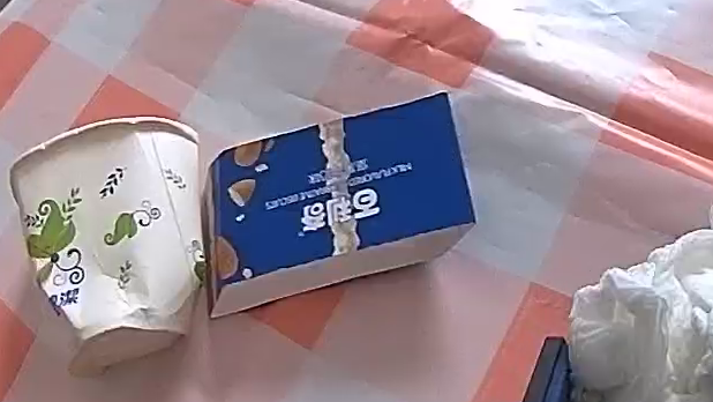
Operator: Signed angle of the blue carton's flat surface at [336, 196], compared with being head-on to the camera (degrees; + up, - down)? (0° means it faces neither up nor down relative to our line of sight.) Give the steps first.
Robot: Normal (right, down, forward): [-0.28, -0.48, -0.83]
Result: 30
